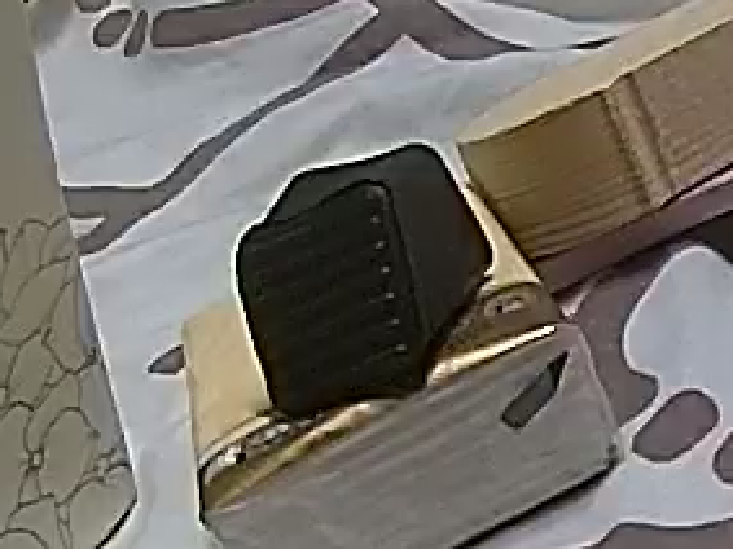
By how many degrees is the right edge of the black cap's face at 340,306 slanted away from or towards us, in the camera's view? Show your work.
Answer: Normal (right, down, forward): [-0.40, 0.00, -0.92]
Result: Towards by 24 degrees.
